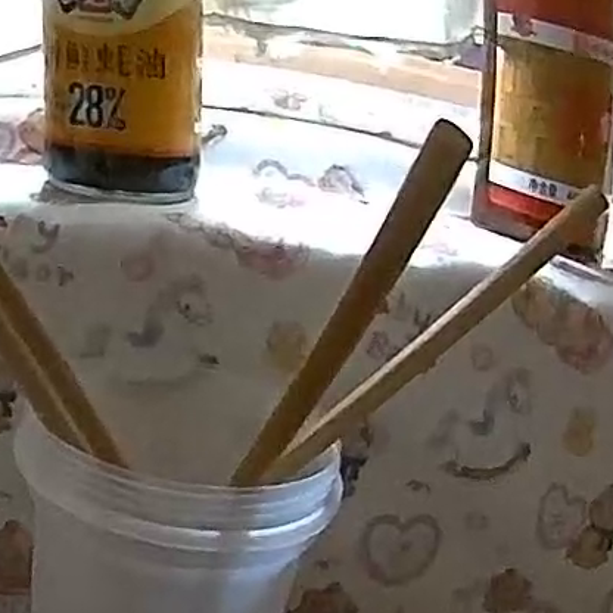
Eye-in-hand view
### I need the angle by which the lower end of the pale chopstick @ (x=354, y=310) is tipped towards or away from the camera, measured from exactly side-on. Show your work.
Ends: lower (x=238, y=489); upper (x=457, y=127)
Axis, upper to lower (right, down, forward): x=-0.36, y=0.60, z=0.71
Result: 47 degrees away

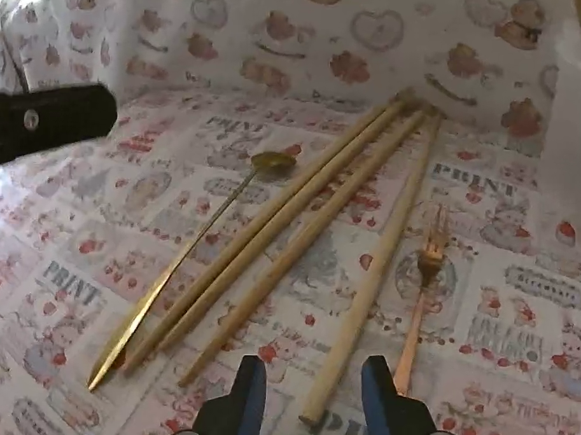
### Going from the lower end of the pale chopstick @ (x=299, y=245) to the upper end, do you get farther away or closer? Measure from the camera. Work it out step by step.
Ends: upper (x=422, y=108); lower (x=179, y=385)
Axis, lower to upper (right, down, forward): x=0.58, y=-0.60, z=0.55
Result: farther away

